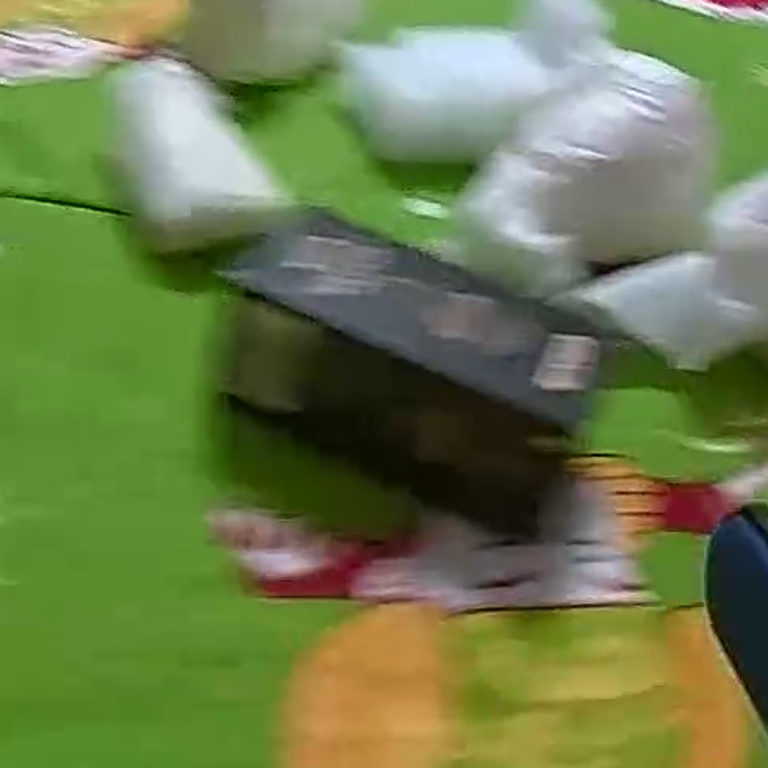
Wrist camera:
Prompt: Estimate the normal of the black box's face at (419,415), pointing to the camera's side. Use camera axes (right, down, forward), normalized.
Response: x=-0.38, y=0.54, z=-0.75

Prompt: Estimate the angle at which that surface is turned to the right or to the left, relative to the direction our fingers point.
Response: to the left by 27°

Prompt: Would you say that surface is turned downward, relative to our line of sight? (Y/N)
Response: Y

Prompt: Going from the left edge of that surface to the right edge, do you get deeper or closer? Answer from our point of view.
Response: closer

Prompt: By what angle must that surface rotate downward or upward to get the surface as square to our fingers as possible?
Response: turn it upward by 14°

